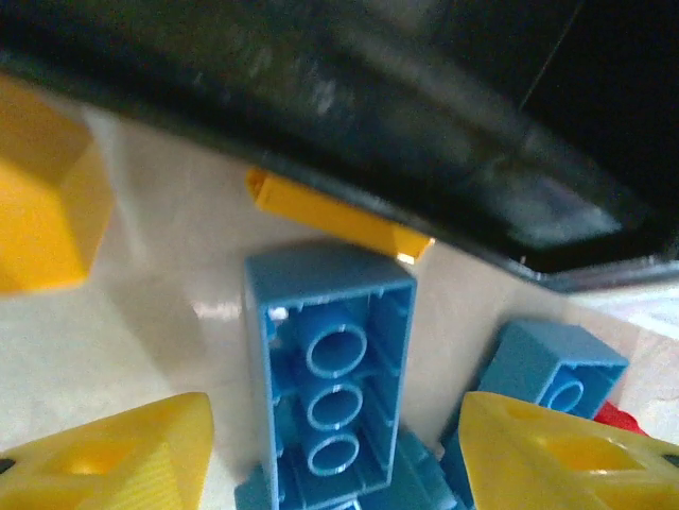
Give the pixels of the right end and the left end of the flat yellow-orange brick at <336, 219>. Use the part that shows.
<429, 254> and <242, 184>
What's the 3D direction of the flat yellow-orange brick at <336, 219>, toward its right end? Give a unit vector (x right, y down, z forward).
[0.83, 0.28, 0.48]
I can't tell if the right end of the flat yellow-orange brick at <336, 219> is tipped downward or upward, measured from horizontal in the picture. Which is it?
Down
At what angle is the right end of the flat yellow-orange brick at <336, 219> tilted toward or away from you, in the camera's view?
28 deg away
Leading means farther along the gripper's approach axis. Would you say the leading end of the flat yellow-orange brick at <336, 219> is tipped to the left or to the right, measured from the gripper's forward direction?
Right
